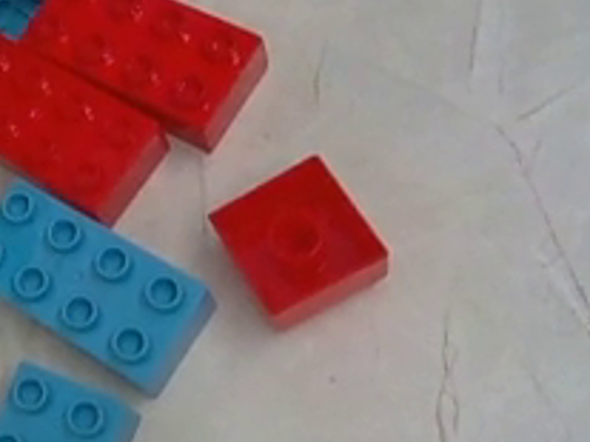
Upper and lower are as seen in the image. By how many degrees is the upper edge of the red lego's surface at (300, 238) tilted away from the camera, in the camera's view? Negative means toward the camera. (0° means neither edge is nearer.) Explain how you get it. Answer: Normal (right, down, forward): (-0.03, -0.30, -0.95)
Result: 17
